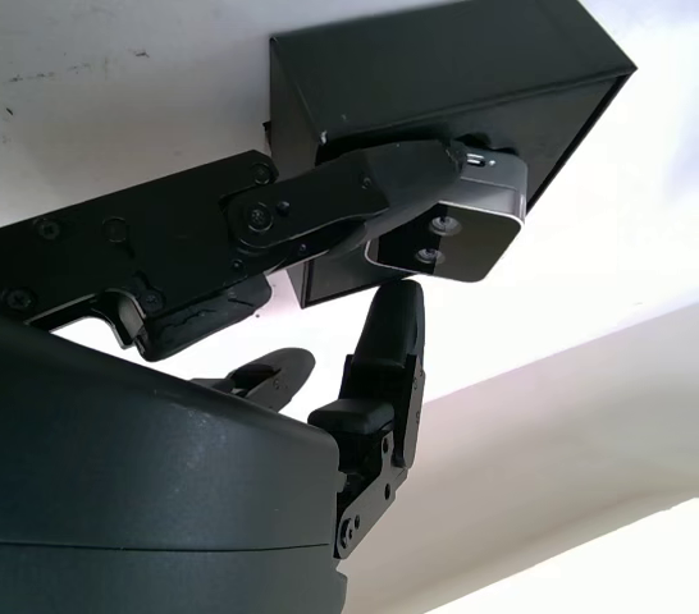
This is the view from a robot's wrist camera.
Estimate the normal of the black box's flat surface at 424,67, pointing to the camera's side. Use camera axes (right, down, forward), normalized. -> (0.11, -0.47, -0.87)
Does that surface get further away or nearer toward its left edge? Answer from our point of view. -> nearer
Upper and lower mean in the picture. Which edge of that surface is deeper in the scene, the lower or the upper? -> the upper edge
